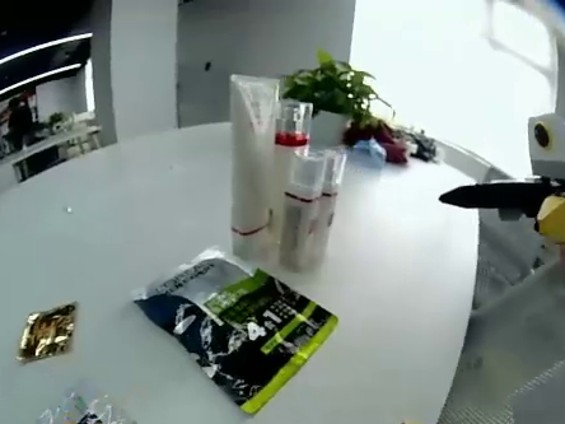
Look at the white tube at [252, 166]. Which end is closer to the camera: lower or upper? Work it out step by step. Ends: upper [253, 75]; lower [250, 258]
Axis, lower to upper (right, down, forward): [0.08, -0.91, -0.41]
Result: upper
